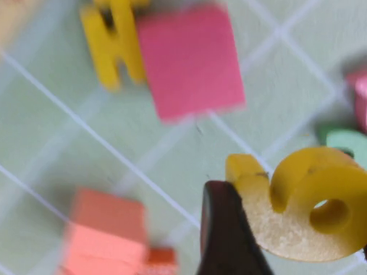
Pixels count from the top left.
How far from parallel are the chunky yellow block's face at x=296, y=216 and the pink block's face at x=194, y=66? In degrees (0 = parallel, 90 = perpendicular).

5°.

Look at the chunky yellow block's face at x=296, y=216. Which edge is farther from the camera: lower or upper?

Lower.

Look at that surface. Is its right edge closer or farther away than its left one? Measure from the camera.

Farther away.

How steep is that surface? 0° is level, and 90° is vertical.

7°.

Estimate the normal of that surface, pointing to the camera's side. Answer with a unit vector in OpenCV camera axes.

(0.08, 0.29, -0.95)

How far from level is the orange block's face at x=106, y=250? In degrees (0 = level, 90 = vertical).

2°.

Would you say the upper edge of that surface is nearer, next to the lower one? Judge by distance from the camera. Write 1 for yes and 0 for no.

1

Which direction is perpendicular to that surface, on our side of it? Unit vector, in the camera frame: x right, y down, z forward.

(0.09, 0.37, -0.92)

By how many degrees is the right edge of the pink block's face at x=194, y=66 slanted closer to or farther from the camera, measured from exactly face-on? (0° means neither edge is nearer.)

4° farther.

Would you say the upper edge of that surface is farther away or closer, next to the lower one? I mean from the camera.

Closer.

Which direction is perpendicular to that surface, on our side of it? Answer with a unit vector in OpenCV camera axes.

(0.04, 0.36, -0.93)

